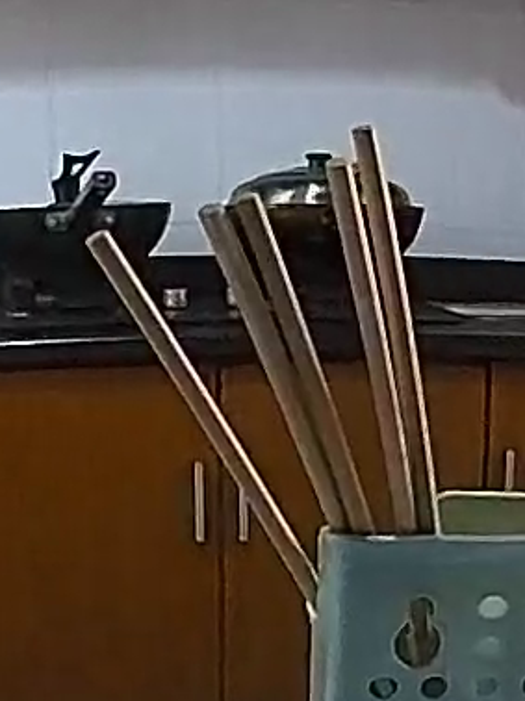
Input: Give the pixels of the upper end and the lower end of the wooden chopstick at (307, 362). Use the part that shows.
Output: (244, 194) and (366, 533)
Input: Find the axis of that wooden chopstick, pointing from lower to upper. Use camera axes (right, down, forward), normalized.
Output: (-0.32, -0.85, -0.42)
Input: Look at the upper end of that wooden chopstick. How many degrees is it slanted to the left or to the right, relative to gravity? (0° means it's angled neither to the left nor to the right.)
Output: to the left by 19°
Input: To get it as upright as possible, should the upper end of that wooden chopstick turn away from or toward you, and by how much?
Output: turn it away from me by 23°
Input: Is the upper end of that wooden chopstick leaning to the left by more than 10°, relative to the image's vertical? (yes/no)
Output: yes
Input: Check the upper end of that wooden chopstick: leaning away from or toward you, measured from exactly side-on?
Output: toward me
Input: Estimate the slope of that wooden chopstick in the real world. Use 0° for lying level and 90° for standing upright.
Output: 61°
